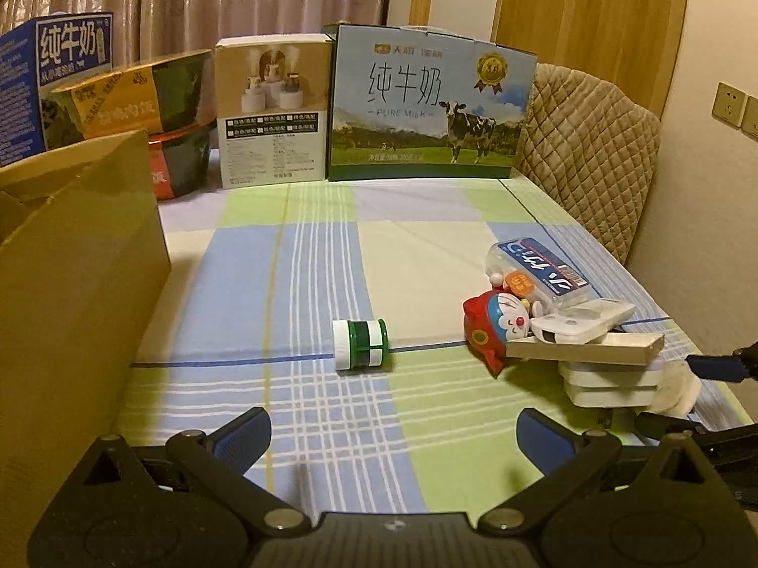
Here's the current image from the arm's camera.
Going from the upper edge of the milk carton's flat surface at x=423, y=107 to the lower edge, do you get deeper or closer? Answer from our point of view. deeper
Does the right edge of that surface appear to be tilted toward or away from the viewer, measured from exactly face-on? away from the viewer
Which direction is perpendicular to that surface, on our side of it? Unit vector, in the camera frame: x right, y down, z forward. [0.29, 0.60, -0.75]
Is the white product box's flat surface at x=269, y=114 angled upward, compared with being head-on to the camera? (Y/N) N
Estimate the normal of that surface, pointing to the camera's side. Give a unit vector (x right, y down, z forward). [0.27, 0.60, -0.76]
